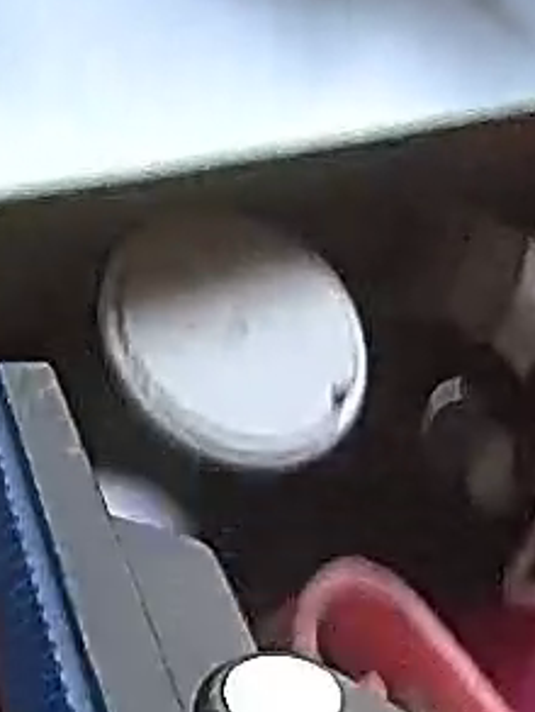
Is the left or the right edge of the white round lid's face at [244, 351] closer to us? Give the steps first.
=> Normal (right, down, forward): x=0.44, y=-0.48, z=-0.76
Result: Left.
